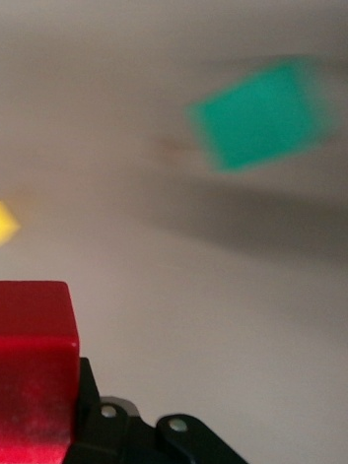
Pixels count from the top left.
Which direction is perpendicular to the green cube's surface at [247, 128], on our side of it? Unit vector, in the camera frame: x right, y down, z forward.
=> [-0.45, 0.42, -0.79]
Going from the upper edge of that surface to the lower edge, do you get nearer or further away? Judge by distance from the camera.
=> further away
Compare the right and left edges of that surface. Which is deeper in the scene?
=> the left edge
